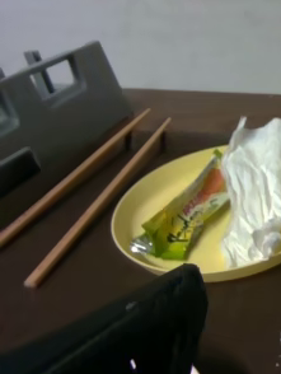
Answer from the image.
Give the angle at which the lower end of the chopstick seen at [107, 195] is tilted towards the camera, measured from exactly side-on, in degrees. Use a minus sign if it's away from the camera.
44
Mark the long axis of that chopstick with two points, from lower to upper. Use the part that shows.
[27, 286] and [171, 120]
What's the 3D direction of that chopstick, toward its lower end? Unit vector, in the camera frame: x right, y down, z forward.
(-0.39, 0.60, -0.70)
